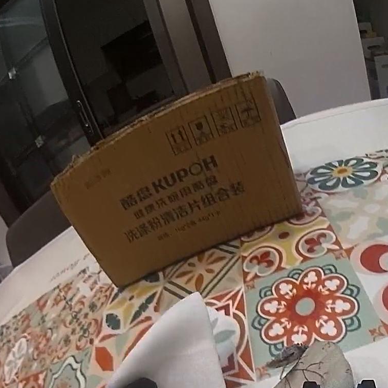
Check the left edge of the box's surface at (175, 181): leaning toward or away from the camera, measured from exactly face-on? Away.
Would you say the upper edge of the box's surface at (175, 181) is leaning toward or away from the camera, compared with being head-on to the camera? Toward.
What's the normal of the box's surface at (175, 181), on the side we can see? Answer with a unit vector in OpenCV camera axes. [-0.08, 0.41, -0.91]
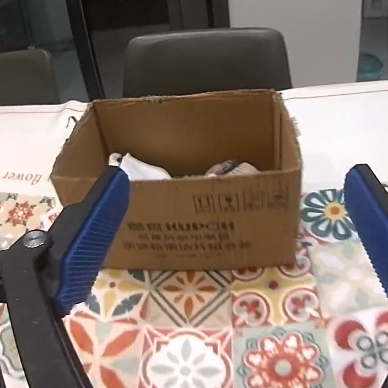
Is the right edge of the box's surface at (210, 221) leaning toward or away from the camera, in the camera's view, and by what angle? Toward by 2 degrees.
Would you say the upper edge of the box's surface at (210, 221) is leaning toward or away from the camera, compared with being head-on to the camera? Toward.
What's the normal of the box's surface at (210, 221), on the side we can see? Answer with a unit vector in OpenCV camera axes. [-0.07, 0.72, -0.69]
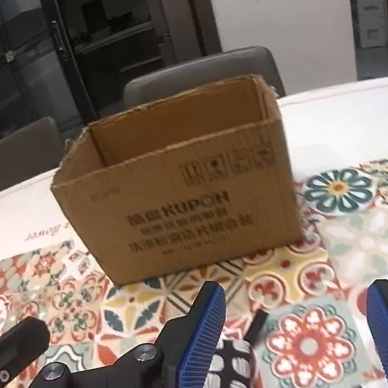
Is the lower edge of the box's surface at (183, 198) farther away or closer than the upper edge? Farther away.
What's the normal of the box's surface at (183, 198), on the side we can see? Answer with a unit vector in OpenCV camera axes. [-0.01, 0.60, -0.80]
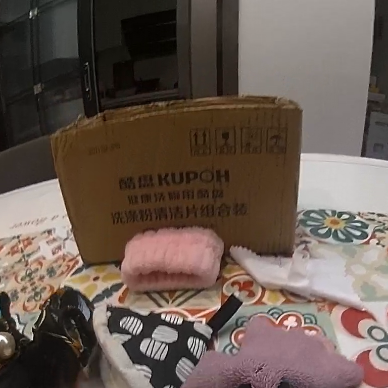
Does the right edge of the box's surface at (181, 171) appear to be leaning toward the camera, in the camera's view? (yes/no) Yes.
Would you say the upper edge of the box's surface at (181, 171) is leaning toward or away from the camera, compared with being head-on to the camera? Toward.
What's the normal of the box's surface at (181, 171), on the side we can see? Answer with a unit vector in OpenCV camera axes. [-0.12, 0.38, -0.92]
